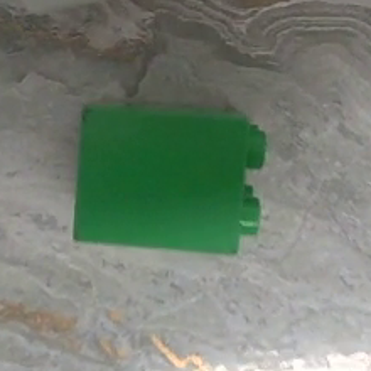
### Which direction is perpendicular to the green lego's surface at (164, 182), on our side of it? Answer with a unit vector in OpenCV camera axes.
(-0.01, 0.19, -0.98)

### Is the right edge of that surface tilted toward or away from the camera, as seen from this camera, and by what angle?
3° toward

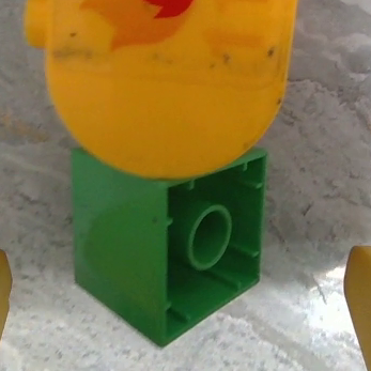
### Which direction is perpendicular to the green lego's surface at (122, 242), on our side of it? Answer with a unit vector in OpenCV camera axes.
(-0.70, 0.19, -0.69)

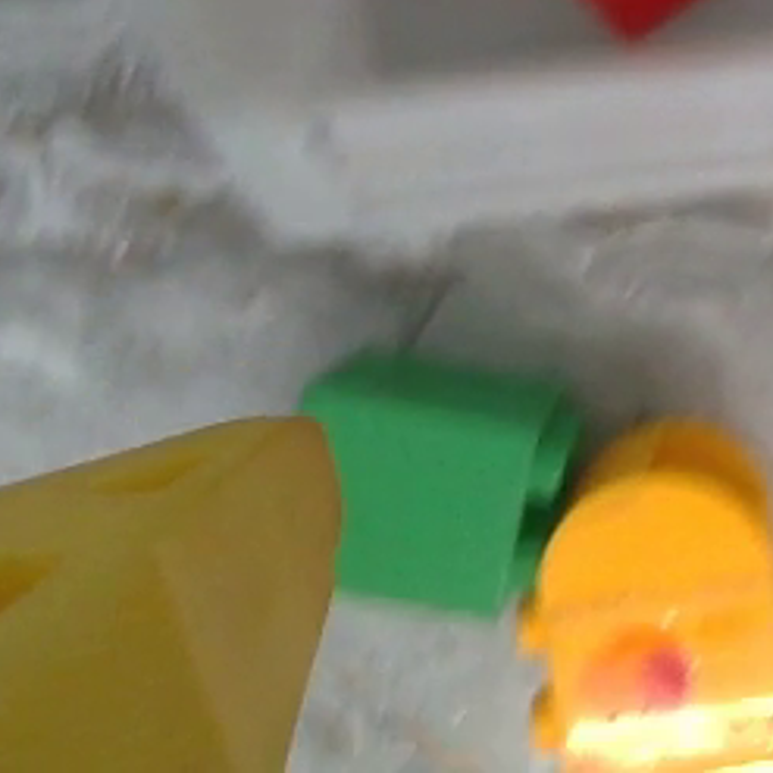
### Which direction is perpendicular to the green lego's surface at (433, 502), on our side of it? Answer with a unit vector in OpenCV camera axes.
(-0.29, 0.25, -0.92)

